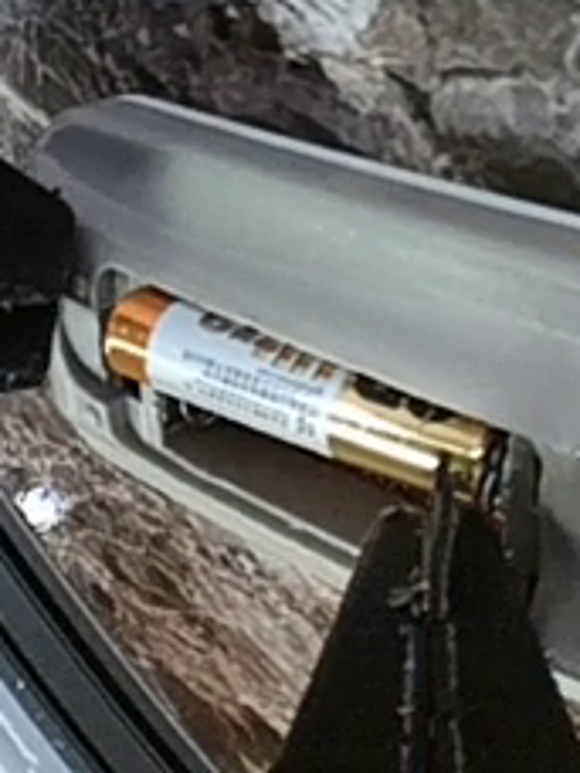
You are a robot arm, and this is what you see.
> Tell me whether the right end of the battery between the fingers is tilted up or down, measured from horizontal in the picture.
Down
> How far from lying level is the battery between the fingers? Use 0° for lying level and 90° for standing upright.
7°
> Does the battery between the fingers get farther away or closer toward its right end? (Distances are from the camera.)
Closer
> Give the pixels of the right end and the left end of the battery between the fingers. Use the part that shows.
(507, 474) and (106, 323)
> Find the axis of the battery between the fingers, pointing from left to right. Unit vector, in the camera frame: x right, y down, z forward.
(0.82, 0.31, -0.48)
